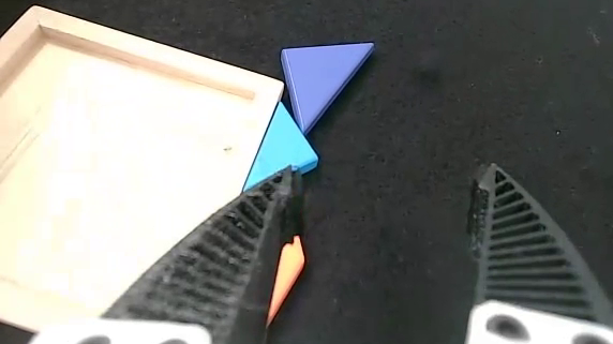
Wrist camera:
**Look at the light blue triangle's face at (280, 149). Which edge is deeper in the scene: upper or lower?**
Upper

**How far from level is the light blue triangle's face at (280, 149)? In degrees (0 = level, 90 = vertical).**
4°

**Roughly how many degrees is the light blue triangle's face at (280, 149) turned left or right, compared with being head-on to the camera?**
0°

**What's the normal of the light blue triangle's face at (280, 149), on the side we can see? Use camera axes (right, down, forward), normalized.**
x=0.04, y=-0.45, z=-0.89

